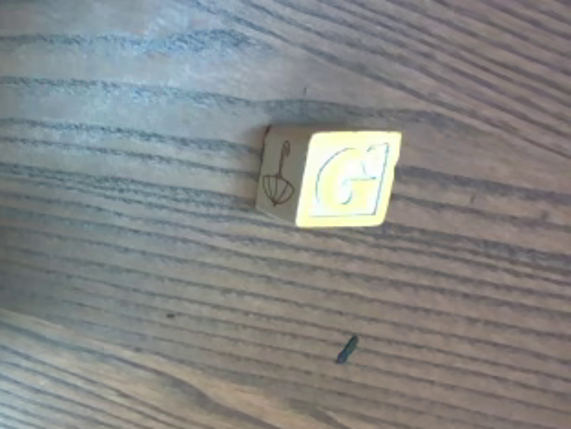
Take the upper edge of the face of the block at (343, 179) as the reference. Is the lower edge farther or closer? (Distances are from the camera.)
Farther.
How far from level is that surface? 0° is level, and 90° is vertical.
3 deg.
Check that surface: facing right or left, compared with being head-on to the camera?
Right.
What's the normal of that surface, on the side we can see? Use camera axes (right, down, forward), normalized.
x=0.41, y=0.20, z=-0.89
